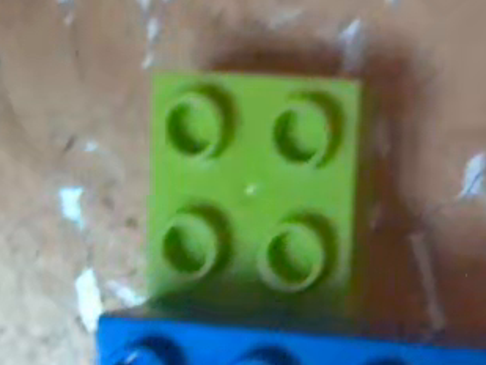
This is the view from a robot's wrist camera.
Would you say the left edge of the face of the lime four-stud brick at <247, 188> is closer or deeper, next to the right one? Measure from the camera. Deeper
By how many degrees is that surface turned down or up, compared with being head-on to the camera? 1° up
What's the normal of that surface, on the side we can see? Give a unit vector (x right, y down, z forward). [-0.26, -0.03, -0.97]
